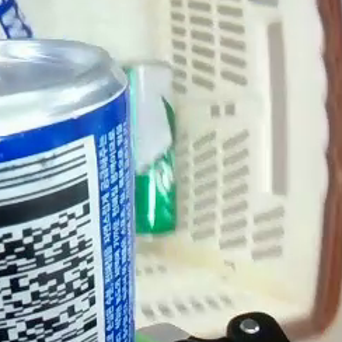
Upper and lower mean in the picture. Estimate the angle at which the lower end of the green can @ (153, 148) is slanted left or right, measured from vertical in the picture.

3° right.

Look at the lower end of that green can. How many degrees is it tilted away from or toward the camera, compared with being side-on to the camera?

1° away.

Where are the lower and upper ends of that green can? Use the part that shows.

(157, 234) and (147, 62)

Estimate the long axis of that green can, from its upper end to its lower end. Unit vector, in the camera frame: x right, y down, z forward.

x=0.05, y=1.00, z=0.06

